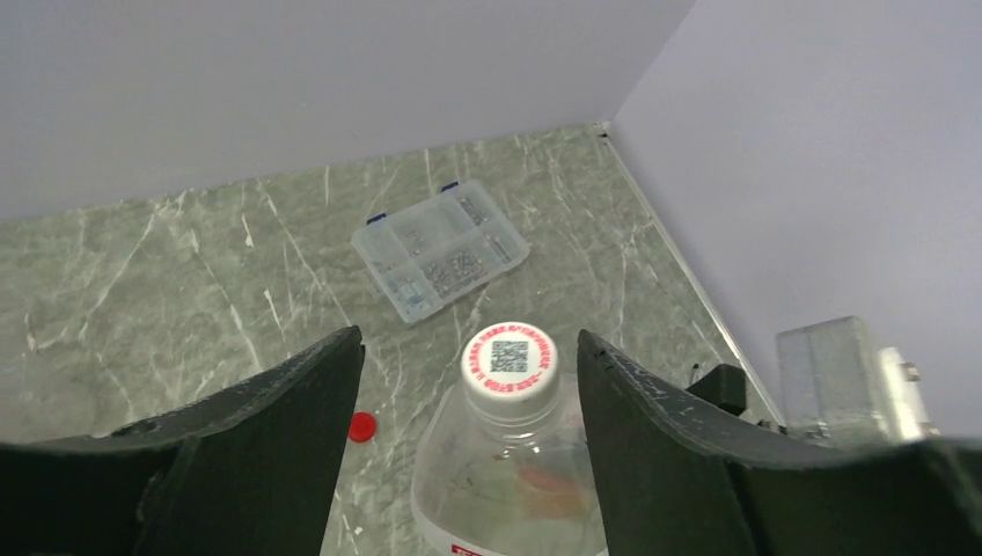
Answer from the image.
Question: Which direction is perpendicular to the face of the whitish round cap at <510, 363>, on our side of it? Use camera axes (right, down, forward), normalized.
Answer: x=-0.12, y=-0.60, z=-0.79

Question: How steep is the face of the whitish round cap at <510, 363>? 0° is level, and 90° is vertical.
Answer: 26°

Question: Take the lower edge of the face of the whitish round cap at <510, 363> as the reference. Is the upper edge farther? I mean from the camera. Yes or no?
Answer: yes

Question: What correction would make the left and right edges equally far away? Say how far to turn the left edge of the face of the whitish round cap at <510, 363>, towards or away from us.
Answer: turn it towards us by 5°

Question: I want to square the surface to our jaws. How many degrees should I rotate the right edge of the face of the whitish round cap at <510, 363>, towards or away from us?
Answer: turn it away from us by 7°

